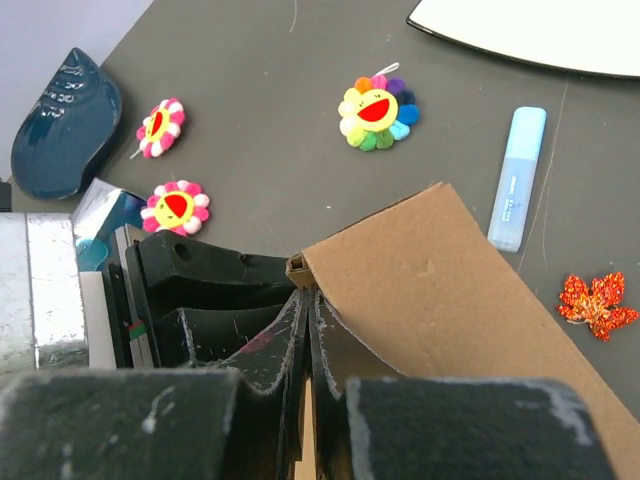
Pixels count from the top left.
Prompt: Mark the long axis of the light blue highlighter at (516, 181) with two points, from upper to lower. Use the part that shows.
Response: (531, 106) and (501, 250)

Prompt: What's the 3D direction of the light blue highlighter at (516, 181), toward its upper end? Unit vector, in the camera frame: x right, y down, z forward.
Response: (0.28, -0.94, 0.17)

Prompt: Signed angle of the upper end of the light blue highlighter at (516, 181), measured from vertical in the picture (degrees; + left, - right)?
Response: -12

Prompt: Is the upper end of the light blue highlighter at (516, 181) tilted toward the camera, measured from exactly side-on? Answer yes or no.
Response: No

